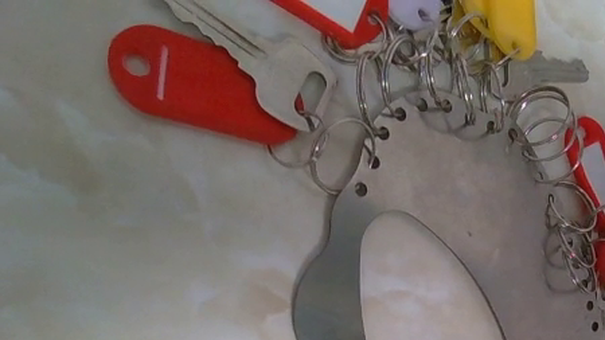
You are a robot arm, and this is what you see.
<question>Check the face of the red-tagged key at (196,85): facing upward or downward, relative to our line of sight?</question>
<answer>upward</answer>
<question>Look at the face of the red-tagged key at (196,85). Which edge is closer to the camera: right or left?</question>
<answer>the left edge</answer>
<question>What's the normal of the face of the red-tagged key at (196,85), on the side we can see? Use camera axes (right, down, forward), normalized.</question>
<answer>(0.41, -0.21, -0.89)</answer>
